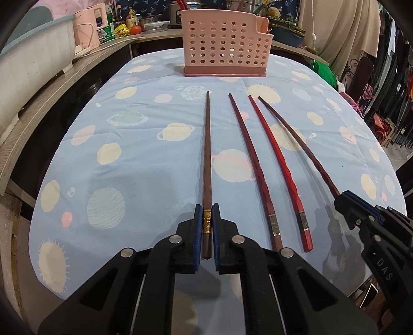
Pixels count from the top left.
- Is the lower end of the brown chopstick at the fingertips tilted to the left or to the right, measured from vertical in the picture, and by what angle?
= 0 degrees
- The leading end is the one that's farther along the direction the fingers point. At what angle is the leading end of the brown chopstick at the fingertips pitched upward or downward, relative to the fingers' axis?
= 37 degrees up
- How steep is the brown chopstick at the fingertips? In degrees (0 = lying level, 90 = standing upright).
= 3 degrees
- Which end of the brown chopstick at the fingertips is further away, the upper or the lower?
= upper
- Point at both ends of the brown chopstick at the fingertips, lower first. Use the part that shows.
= column 206, row 259 and column 207, row 91
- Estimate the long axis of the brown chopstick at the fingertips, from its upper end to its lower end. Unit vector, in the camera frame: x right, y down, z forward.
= (-0.01, 0.80, -0.61)
